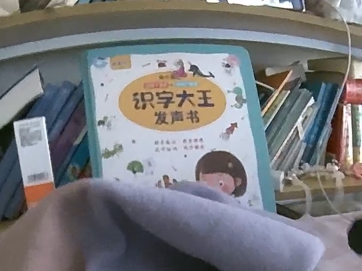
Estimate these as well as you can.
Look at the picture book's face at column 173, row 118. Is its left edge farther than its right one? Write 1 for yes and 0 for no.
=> 0
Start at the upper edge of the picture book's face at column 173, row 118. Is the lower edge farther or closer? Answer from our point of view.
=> Closer.
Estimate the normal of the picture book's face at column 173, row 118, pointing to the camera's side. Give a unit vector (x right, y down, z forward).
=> [0.20, -0.27, -0.94]
